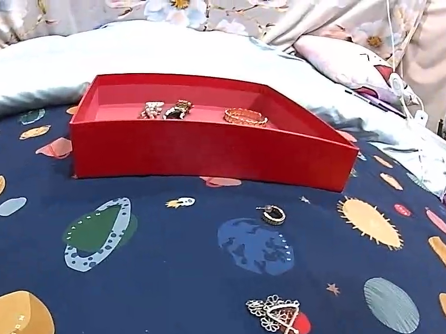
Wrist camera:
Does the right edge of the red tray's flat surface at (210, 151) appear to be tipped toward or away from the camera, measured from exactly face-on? Away
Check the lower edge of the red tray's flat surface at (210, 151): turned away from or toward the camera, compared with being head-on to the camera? Away
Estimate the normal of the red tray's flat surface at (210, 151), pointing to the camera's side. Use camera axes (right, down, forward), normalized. [0.22, 0.47, -0.85]
